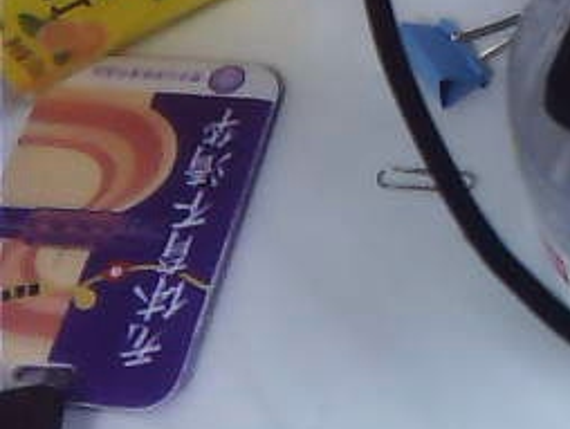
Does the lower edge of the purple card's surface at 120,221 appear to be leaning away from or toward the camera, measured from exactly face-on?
toward the camera

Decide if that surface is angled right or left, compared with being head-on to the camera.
left

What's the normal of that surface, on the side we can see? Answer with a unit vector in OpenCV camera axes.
(-0.31, -0.54, -0.78)

